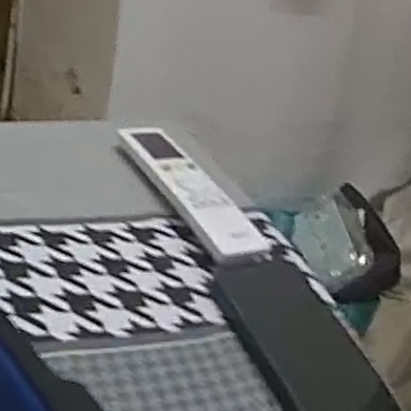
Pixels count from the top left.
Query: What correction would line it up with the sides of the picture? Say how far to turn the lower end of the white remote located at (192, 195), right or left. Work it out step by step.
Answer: Ends: lower (250, 274); upper (129, 118)
Result: turn it 38 degrees left
